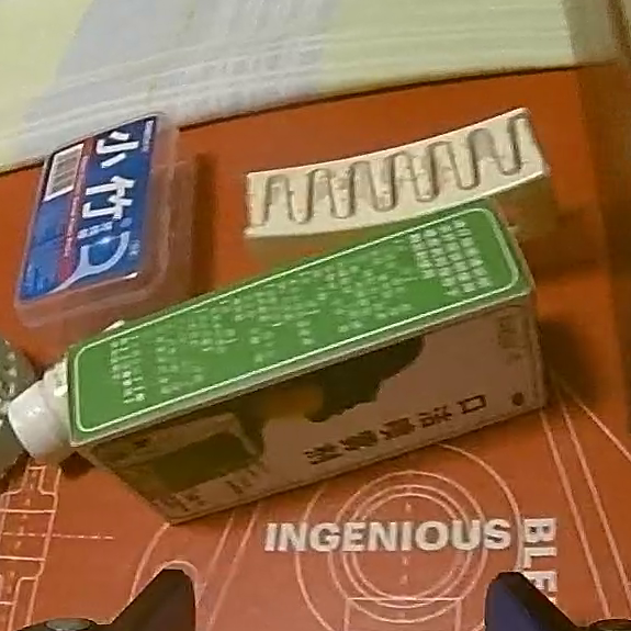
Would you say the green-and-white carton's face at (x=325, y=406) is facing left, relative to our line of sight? no
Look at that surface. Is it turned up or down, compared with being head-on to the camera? down
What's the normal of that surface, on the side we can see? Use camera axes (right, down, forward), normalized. (0.18, 0.75, -0.64)
